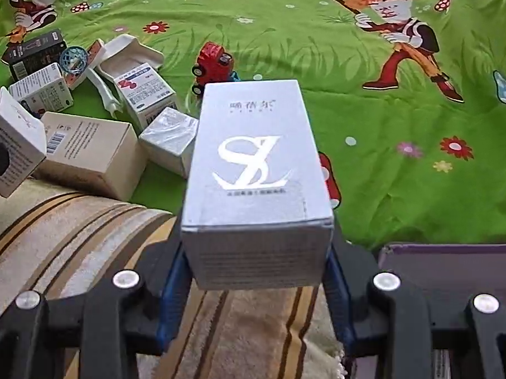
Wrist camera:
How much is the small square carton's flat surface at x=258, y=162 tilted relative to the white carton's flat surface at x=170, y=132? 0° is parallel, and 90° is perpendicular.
16°

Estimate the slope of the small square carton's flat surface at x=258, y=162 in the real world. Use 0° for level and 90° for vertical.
12°

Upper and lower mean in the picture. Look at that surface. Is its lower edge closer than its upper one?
yes

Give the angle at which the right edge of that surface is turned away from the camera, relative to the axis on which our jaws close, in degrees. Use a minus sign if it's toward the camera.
-6

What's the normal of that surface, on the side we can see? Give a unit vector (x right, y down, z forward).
[-0.11, -0.69, -0.71]

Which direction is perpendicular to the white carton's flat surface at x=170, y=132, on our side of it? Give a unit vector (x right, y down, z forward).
[-0.03, -0.49, -0.87]

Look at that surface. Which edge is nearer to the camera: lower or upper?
lower

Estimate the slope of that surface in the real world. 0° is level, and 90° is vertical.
4°

